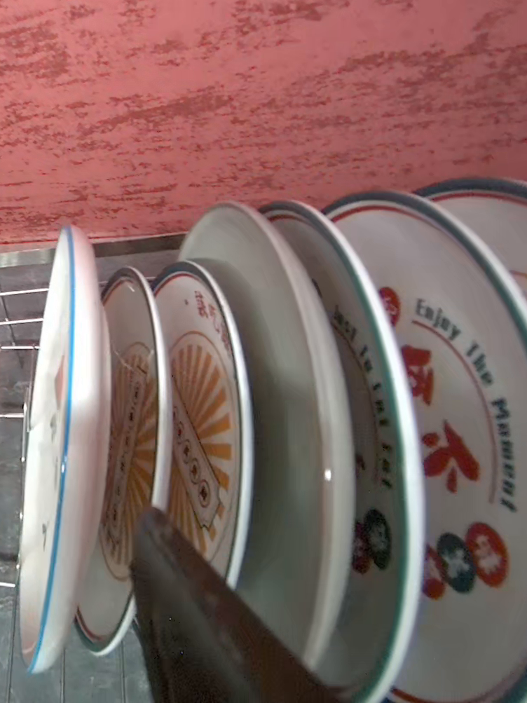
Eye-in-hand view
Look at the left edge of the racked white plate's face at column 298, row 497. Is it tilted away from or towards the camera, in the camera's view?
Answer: away
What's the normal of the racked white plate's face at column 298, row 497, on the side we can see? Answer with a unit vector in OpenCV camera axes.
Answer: (-0.81, -0.03, -0.58)
